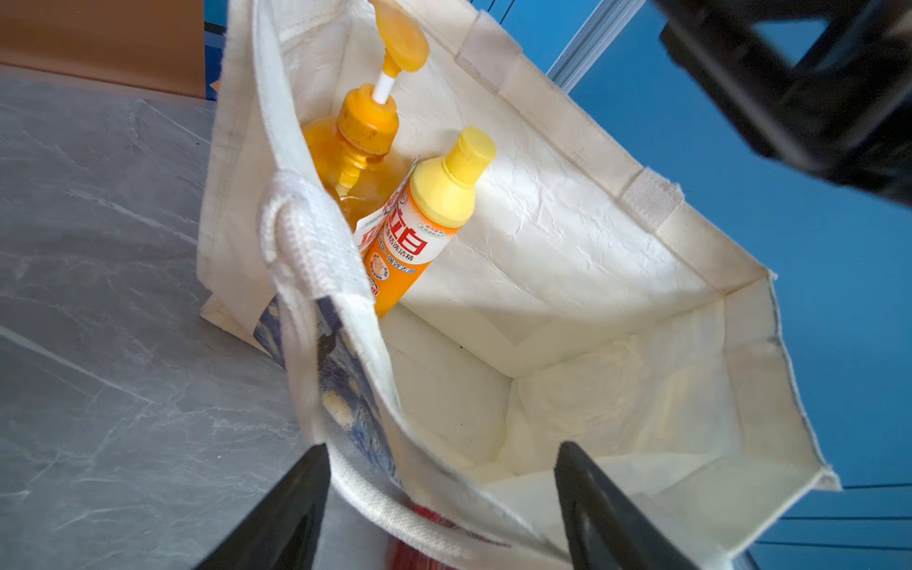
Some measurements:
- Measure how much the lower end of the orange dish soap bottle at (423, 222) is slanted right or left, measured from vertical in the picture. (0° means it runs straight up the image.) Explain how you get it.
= Ends: lower (364, 306); upper (485, 133)
Result: left by 35 deg
